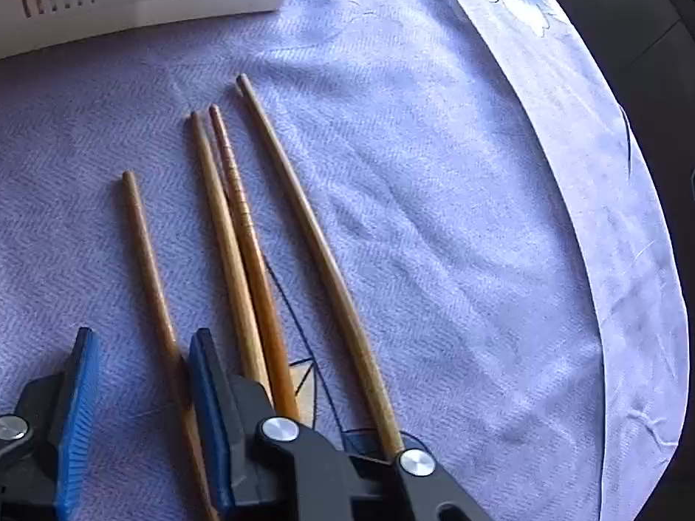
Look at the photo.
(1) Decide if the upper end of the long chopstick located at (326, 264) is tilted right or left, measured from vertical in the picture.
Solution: Left.
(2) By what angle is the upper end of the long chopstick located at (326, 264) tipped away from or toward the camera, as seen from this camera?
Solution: 2° away.
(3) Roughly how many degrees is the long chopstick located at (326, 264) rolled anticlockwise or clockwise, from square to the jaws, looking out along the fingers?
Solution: 23° anticlockwise.
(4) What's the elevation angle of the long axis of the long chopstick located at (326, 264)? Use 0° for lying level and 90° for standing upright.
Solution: 1°.
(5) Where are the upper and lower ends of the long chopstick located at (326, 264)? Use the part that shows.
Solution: (237, 77) and (393, 458)
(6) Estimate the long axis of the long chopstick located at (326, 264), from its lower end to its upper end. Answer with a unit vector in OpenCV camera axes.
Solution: (-0.40, -0.92, 0.02)
